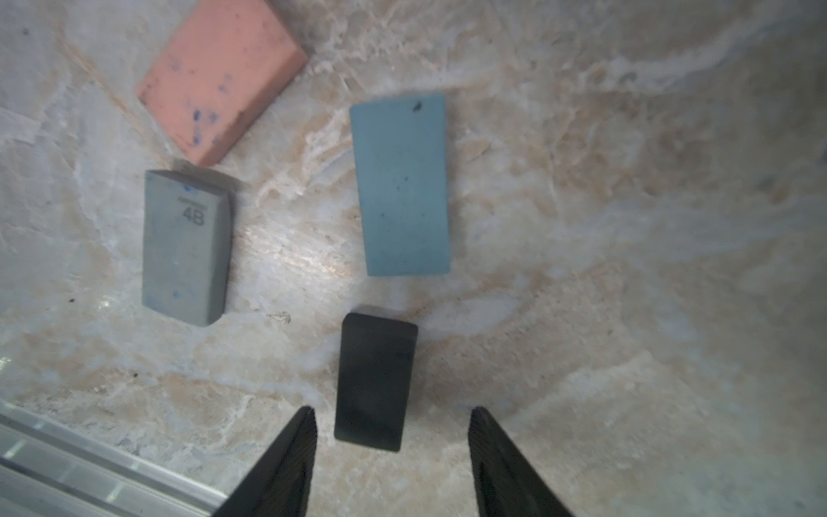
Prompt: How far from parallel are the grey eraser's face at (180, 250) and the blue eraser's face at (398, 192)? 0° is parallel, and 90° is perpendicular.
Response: 1 degree

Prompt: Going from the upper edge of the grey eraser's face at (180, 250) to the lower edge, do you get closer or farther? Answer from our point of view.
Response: farther

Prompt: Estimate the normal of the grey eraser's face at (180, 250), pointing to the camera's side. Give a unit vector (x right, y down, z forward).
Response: (-0.05, 0.29, -0.96)

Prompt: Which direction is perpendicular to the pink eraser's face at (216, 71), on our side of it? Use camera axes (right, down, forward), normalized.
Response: (-0.05, 0.29, -0.96)

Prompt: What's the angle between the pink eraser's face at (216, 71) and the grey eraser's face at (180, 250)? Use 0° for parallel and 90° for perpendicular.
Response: 0 degrees

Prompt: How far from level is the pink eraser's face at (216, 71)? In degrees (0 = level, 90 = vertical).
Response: 1 degree

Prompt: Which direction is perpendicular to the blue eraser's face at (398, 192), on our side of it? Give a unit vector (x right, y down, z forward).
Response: (-0.07, 0.28, -0.96)

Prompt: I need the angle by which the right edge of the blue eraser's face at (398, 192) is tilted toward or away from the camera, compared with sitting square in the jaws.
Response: 7 degrees toward

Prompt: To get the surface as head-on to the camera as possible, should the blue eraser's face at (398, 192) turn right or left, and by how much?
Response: turn it 7 degrees right

